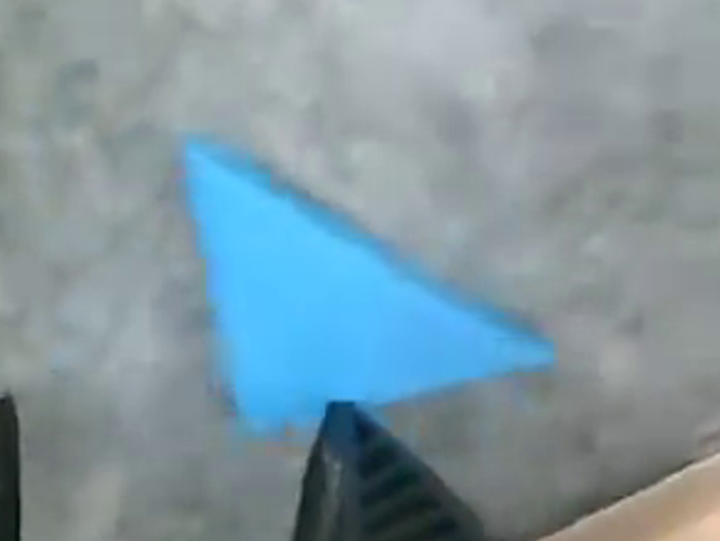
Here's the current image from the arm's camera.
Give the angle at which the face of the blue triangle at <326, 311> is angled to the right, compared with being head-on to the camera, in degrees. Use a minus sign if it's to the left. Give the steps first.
Normal (right, down, forward): (0.26, 0.33, -0.91)
Result: 15

